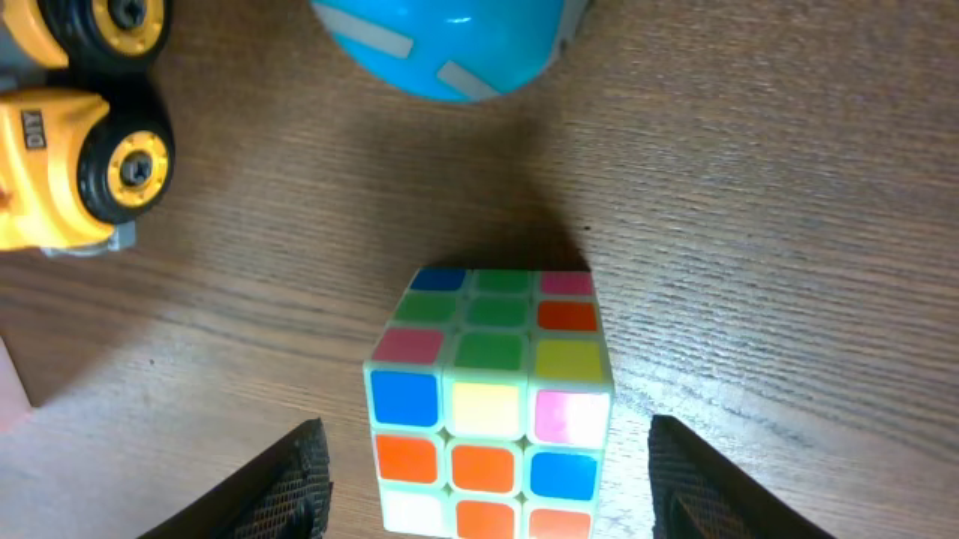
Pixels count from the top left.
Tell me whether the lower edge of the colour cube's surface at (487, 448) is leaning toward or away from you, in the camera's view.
away from me

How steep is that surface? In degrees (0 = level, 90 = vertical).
4°

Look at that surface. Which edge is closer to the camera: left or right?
the right edge

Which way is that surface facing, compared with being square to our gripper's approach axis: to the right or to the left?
to the left

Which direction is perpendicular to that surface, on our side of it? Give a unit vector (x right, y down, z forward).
x=-0.17, y=0.36, z=-0.92

